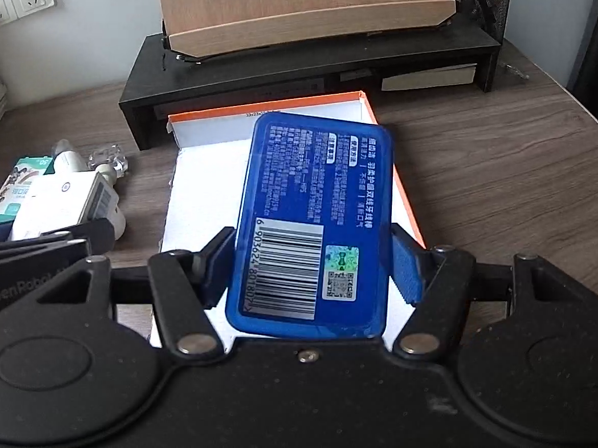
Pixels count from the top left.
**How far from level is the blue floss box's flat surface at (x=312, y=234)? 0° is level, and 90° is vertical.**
24°

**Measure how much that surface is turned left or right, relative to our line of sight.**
4° right

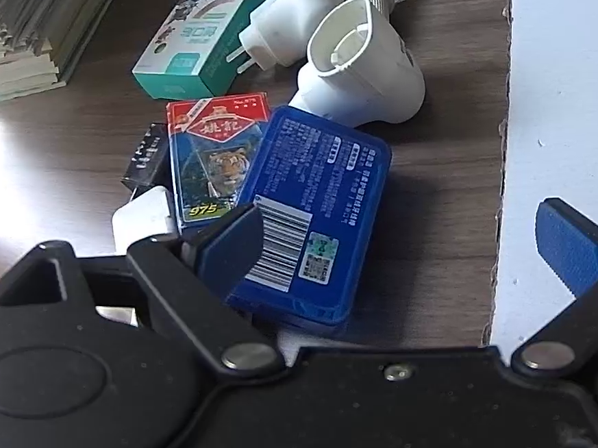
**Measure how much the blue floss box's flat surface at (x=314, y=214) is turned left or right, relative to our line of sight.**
7° right

